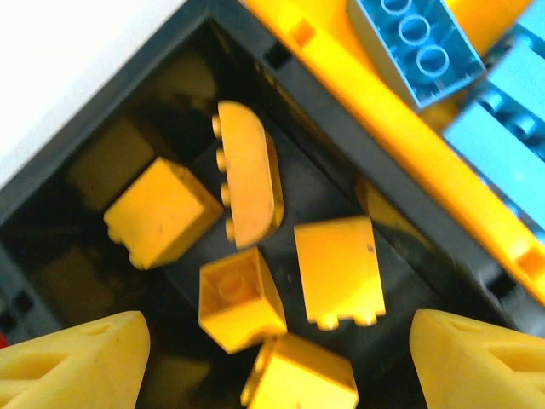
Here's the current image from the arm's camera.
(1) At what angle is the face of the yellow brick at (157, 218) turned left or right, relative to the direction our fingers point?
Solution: Left by 8 degrees.
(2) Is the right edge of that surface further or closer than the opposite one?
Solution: Closer.
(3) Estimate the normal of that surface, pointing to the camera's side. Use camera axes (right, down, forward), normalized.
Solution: x=-0.14, y=-0.04, z=-0.99
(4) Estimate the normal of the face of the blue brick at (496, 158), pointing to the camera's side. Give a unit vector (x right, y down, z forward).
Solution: x=-0.15, y=-0.04, z=-0.99
